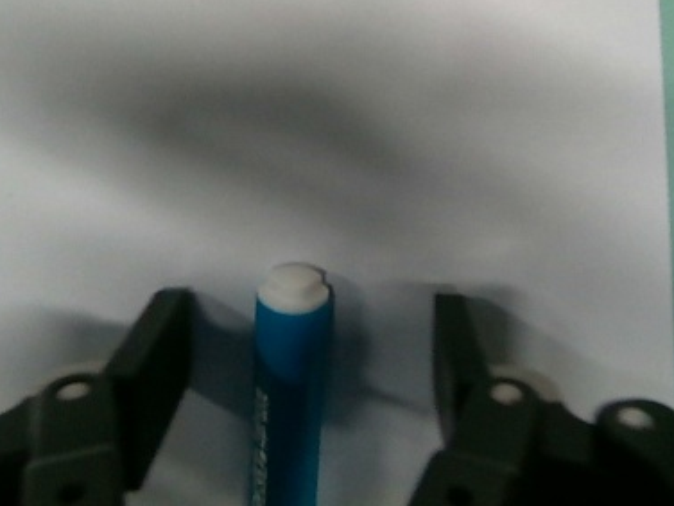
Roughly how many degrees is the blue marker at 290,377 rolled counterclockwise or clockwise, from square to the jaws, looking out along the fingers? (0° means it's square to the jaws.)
Clockwise by 3 deg

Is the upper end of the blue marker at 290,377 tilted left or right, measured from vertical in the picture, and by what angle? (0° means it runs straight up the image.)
Right by 2 deg

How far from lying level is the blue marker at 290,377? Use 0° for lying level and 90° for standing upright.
1 deg

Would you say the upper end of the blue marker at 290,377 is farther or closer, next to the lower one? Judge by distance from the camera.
Closer

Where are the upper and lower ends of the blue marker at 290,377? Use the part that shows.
293,264 and 286,505

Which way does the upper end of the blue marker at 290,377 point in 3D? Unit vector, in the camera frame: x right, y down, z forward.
x=0.03, y=-0.95, z=-0.32

